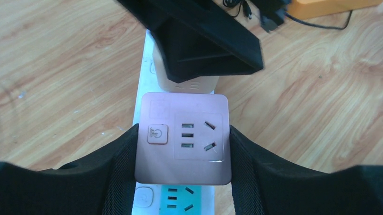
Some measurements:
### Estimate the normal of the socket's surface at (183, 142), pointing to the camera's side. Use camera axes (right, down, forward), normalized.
(0.06, -0.28, -0.96)

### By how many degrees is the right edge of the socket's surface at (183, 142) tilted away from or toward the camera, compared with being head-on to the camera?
1 degree away

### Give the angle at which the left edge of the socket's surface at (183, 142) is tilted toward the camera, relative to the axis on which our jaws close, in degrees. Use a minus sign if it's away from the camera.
2

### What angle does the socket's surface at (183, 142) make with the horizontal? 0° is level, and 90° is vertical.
5 degrees

